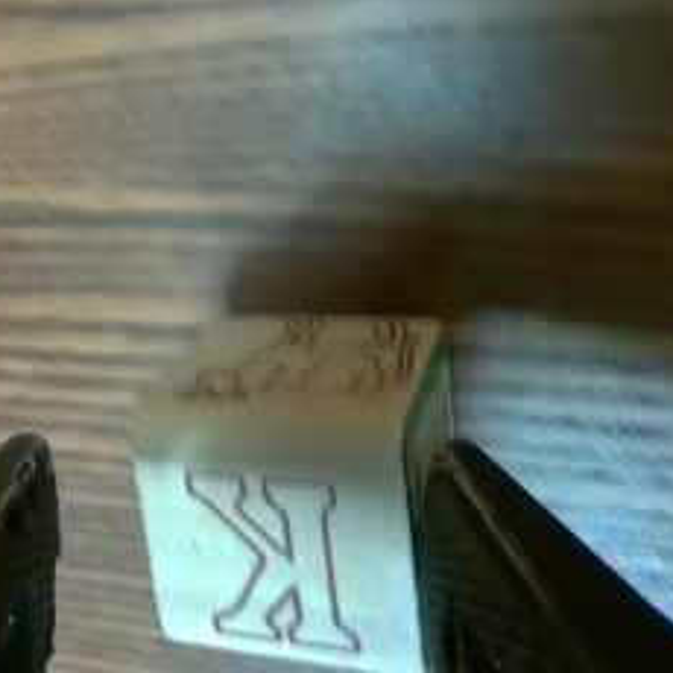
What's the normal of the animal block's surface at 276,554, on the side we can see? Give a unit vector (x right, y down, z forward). x=-0.23, y=0.38, z=-0.89
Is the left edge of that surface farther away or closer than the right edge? Farther away.
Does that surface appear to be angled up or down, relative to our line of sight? Down.
